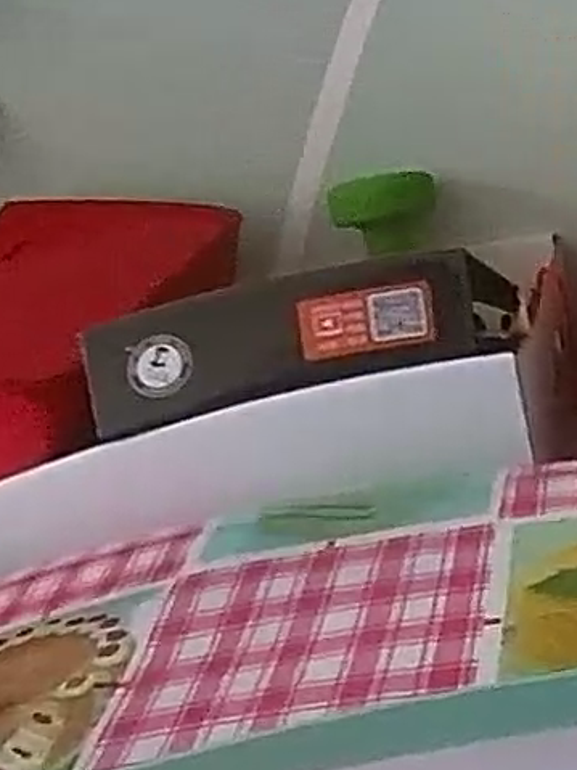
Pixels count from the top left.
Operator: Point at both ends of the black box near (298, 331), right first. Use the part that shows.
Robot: (518, 291) and (84, 395)
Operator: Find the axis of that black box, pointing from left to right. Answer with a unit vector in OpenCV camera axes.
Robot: x=0.96, y=-0.22, z=-0.19
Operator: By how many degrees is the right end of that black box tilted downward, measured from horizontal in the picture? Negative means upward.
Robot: -13
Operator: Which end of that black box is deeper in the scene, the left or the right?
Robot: Left
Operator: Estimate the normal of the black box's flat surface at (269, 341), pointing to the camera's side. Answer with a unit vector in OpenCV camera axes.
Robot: x=-0.20, y=-0.01, z=-0.98
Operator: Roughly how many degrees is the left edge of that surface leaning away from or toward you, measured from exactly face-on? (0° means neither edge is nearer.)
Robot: Away by 13 degrees
